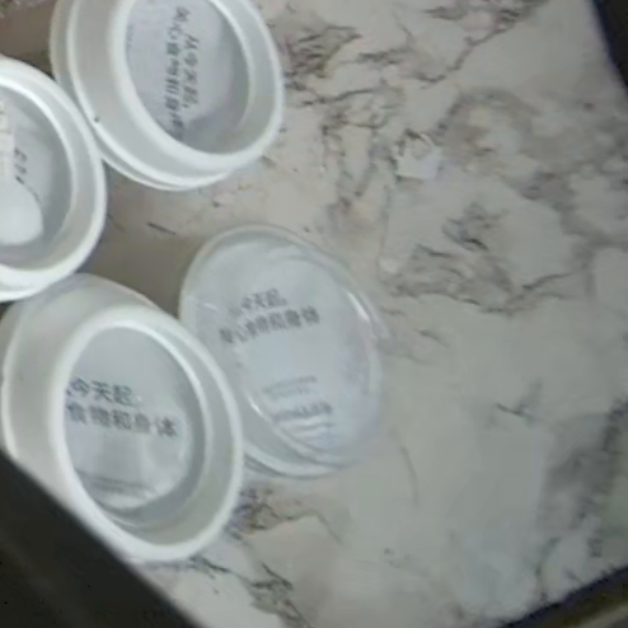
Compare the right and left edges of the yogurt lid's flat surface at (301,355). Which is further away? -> The right edge.
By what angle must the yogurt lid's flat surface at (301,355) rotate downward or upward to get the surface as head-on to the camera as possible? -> Turn it 7° upward.
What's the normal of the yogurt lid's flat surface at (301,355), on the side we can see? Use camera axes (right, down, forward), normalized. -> [0.71, 0.05, -0.70]
